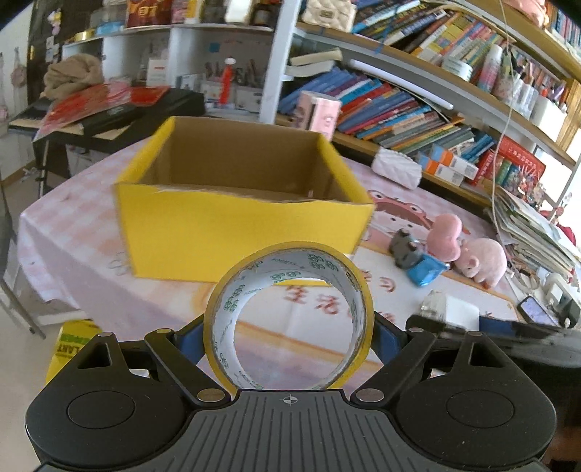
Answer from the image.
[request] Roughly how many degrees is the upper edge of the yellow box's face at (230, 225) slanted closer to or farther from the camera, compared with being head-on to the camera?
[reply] closer to the camera by 38 degrees
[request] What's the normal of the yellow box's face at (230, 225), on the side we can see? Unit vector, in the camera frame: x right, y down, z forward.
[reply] x=0.16, y=0.65, z=-0.75
